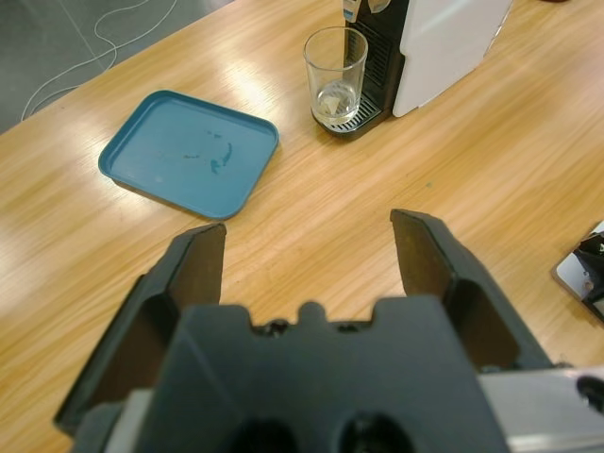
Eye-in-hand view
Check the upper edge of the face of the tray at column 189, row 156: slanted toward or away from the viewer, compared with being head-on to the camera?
away
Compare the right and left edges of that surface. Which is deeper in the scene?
left
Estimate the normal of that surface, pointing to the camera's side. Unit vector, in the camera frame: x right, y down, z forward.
[-0.09, -0.40, -0.91]
